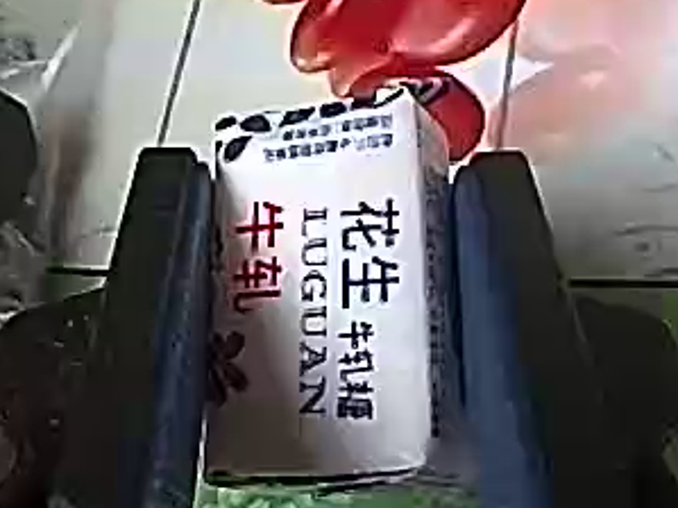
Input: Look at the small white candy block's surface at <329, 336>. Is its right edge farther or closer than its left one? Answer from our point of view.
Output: Closer.
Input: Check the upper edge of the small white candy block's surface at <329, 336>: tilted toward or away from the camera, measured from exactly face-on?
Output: Away.
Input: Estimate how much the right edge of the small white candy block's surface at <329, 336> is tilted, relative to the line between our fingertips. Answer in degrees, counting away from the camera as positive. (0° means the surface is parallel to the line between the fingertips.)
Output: -20
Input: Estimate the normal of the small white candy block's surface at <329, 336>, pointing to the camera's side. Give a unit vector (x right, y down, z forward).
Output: [-0.32, -0.23, -0.92]
